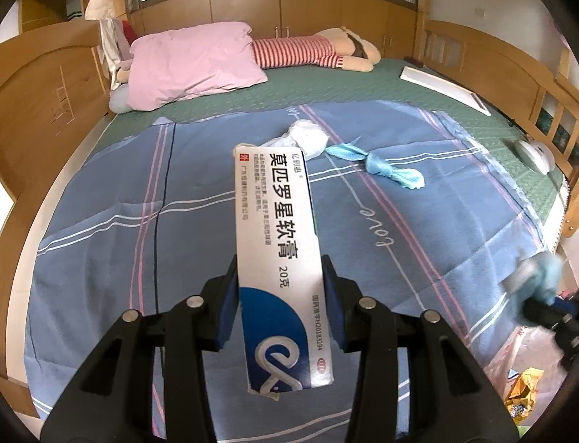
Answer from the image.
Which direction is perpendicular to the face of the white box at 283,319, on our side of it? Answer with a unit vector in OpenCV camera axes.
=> [0.18, -0.37, -0.91]
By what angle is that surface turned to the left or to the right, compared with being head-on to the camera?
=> right by 9°
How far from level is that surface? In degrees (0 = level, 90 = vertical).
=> 19°
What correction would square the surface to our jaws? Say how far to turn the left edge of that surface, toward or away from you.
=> turn it away from me by 7°
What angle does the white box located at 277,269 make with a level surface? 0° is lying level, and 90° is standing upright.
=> 19°
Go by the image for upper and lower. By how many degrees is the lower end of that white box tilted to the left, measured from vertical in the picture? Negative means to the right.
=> -7
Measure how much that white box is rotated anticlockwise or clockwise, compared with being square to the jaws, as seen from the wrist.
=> anticlockwise by 8°
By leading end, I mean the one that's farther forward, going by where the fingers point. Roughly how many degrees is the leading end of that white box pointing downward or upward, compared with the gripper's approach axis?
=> up by 52°
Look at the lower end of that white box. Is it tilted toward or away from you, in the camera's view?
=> toward
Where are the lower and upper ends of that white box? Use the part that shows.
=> 293,392 and 264,143
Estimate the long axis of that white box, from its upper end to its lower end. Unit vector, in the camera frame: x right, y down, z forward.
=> [0.13, 0.94, -0.32]
